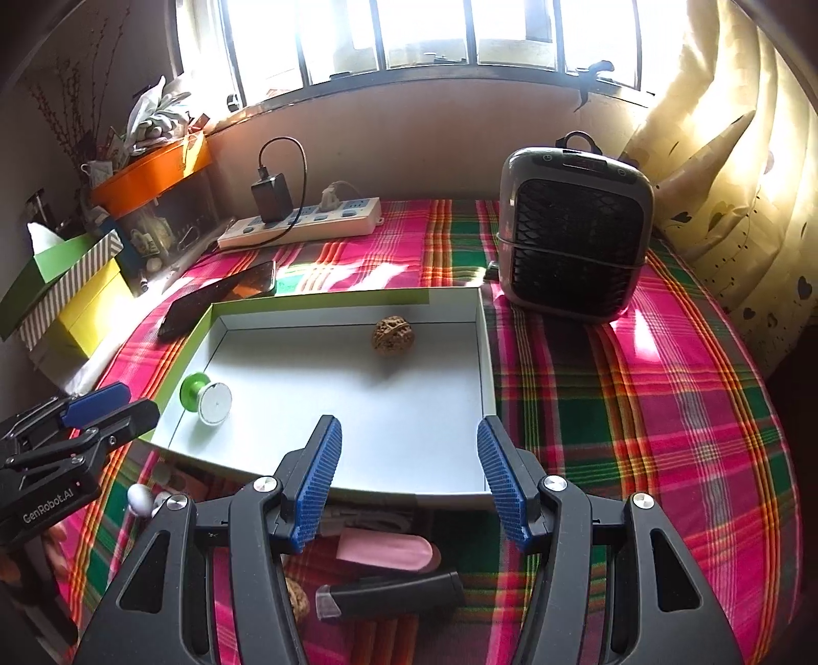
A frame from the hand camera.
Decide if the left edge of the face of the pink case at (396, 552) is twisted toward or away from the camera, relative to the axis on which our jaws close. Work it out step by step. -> Normal (right, down, forward): (-0.18, -0.71, -0.68)
Line between the fingertips: (1.00, 0.00, 0.01)
Result: away
